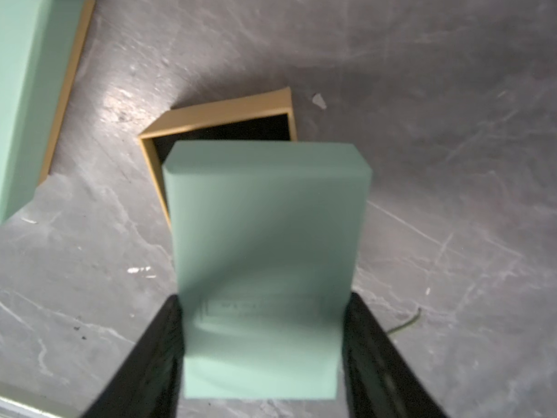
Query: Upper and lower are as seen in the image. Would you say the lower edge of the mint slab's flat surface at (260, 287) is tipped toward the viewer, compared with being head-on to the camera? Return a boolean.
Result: false
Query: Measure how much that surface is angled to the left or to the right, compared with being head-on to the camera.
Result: right by 2 degrees
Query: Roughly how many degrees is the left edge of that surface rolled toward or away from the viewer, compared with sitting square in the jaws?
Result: toward by 1 degree
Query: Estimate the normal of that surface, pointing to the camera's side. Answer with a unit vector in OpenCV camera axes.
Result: x=0.08, y=0.52, z=-0.85
